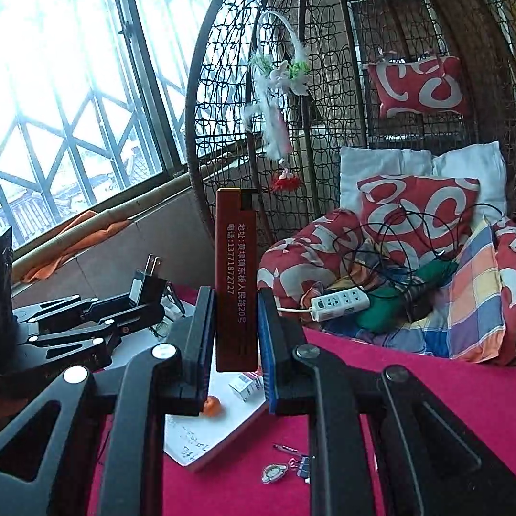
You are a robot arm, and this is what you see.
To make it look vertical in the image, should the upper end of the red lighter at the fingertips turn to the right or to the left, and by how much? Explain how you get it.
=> Ends: upper (x=235, y=188); lower (x=237, y=372)
Result: turn it 1° to the right
